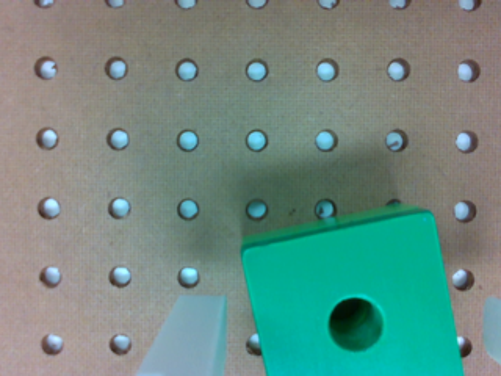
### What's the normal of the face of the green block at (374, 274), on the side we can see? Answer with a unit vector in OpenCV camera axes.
[0.00, 0.05, -1.00]

